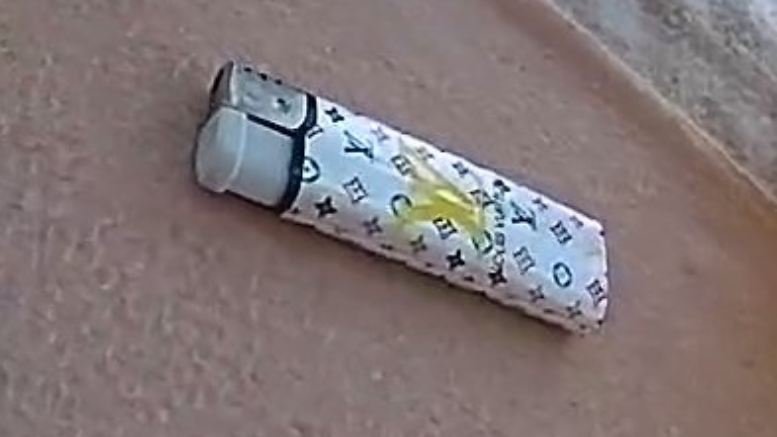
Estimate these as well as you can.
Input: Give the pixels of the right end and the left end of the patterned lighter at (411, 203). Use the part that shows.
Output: (614, 295) and (202, 119)
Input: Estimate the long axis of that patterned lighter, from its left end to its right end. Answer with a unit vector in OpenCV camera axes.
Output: x=0.84, y=0.33, z=0.43
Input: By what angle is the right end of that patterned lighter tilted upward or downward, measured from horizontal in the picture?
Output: downward by 23°
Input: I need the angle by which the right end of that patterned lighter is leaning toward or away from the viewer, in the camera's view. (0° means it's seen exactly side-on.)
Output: away from the viewer by 27°
